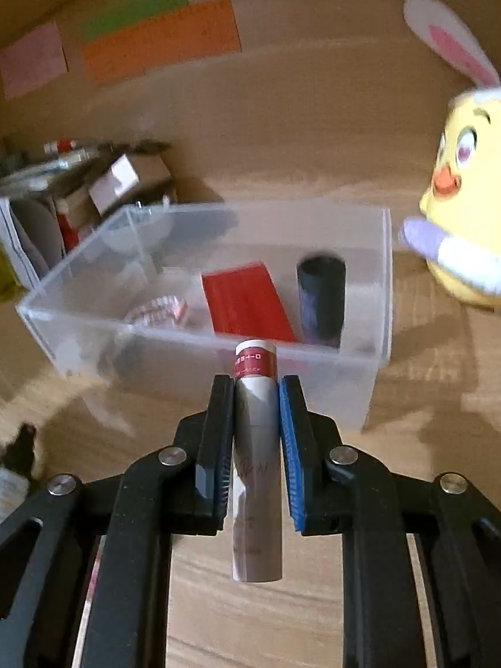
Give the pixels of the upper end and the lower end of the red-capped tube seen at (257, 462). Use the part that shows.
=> (253, 339) and (260, 583)
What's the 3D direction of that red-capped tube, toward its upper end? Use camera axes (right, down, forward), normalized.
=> [-0.02, -0.90, 0.43]
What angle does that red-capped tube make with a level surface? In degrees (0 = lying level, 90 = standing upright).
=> 20°.
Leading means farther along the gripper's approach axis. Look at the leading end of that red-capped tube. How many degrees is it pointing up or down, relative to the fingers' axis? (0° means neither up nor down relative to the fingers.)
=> 44° up.
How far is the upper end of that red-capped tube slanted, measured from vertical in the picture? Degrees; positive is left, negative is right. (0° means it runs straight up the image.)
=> 2
